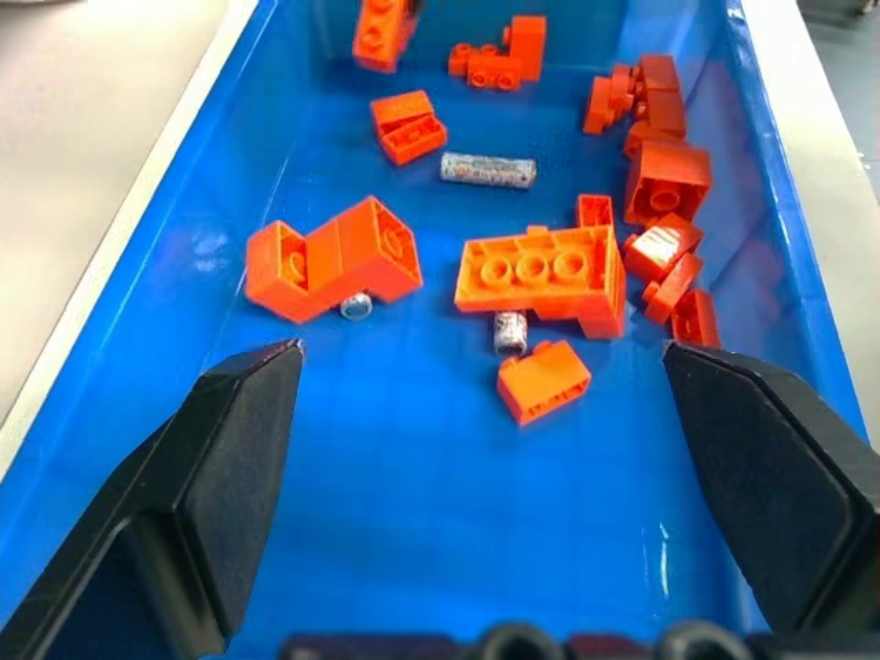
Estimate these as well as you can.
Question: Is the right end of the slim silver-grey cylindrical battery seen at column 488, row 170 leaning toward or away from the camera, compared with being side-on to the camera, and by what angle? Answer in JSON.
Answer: {"direction": "toward", "degrees": 3}

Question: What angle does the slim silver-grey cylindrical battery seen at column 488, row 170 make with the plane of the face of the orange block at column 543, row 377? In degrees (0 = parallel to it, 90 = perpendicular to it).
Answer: 0 degrees.

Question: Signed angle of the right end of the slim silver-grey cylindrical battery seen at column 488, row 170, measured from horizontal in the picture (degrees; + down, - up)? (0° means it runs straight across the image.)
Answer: 5

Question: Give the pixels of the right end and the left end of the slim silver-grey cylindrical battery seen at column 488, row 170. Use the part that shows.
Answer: column 536, row 174 and column 441, row 166

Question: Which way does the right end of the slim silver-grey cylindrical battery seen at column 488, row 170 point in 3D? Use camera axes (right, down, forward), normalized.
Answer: x=0.99, y=0.11, z=-0.10

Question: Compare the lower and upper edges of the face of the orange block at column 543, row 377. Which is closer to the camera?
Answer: Lower.

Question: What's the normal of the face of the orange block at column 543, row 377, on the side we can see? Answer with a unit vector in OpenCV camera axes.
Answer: x=-0.04, y=-0.49, z=-0.87

